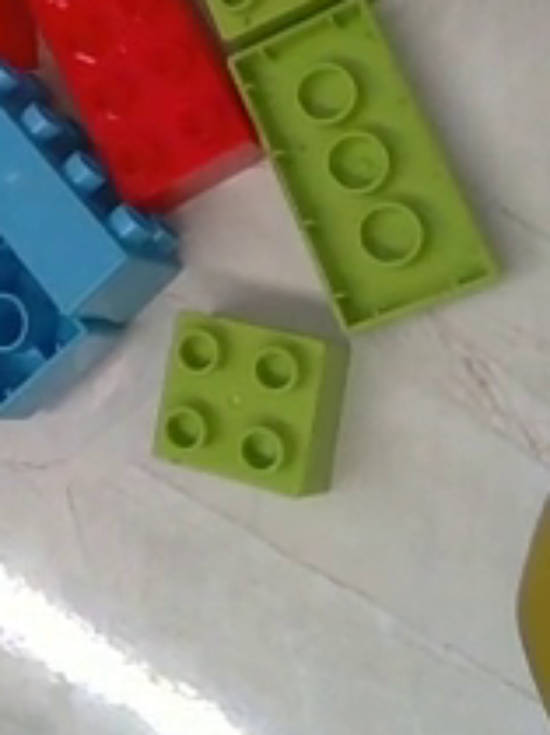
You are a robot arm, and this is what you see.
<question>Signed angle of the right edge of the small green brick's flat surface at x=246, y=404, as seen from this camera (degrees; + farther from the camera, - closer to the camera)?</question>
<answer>-18</answer>
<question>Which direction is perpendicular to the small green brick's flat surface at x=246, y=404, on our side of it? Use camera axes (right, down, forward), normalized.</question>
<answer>x=-0.30, y=-0.03, z=-0.95</answer>
